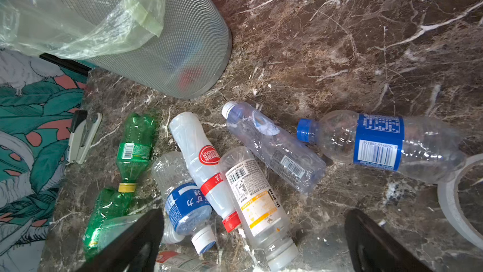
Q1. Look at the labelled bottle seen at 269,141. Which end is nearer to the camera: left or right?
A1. The right end.

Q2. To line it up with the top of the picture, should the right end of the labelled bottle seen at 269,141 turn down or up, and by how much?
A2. Turn it up by 39 degrees.

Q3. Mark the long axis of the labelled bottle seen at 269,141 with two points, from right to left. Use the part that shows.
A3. 318,181 and 224,105

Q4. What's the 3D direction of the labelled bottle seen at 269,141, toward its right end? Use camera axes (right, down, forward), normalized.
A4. x=0.65, y=0.54, z=-0.54

